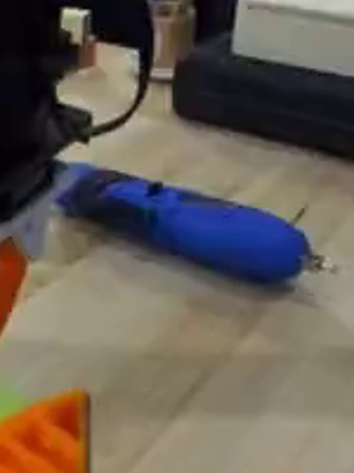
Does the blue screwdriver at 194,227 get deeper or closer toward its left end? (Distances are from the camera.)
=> deeper
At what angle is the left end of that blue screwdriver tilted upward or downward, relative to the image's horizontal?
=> 17 degrees upward
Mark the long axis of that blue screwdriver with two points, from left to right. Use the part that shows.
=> 61,187 and 331,268
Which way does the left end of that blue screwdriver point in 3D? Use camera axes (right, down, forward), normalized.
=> (-0.85, -0.27, 0.46)
